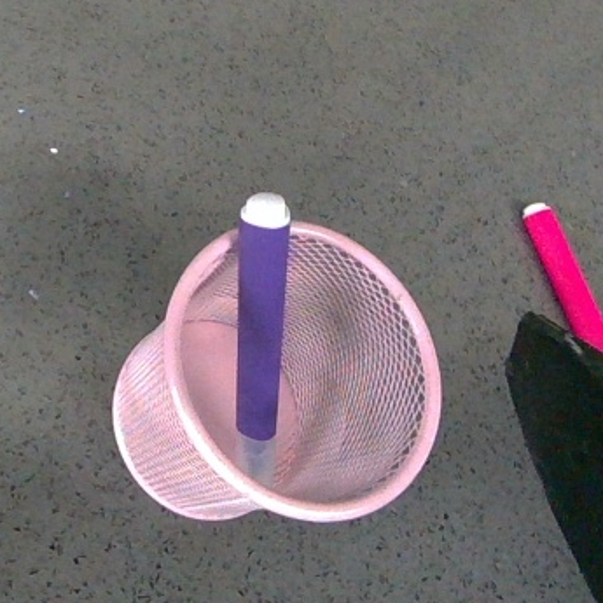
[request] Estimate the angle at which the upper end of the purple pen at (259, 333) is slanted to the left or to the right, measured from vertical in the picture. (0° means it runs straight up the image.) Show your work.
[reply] Ends: upper (264, 192); lower (254, 484)
Result: 2 degrees right.
